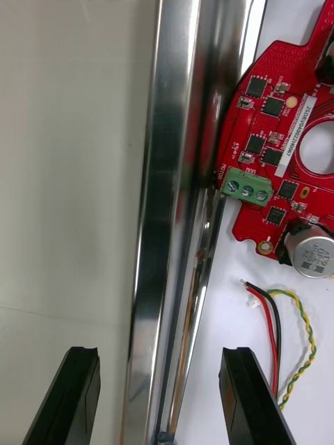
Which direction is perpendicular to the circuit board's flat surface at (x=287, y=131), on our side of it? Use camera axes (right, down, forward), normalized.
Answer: (-0.17, 0.29, -0.94)
